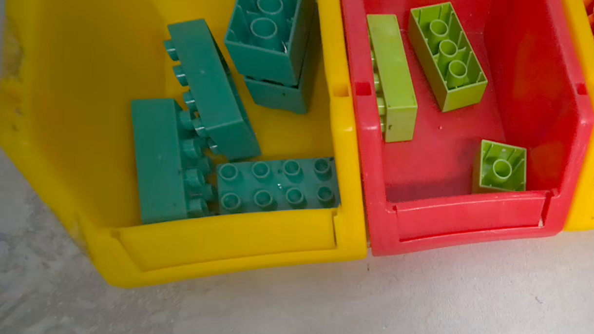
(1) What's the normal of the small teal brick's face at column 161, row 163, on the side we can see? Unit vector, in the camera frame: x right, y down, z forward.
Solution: [-0.17, -0.48, -0.86]
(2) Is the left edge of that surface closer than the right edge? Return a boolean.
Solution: false
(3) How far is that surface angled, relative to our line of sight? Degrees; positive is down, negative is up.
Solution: -30
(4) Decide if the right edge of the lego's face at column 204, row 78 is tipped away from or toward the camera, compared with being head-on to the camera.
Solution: toward the camera
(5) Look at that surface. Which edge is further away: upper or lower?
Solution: the upper edge
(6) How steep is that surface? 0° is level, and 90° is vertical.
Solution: 0°
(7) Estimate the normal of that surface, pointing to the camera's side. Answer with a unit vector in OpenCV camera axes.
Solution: [-0.18, -0.48, -0.86]
